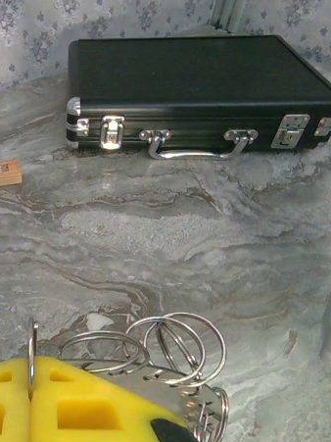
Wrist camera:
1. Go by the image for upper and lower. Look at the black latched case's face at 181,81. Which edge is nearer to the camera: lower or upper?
the lower edge
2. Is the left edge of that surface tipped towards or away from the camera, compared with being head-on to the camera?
towards the camera
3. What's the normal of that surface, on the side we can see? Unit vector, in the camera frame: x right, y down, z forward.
x=0.20, y=-0.70, z=-0.68
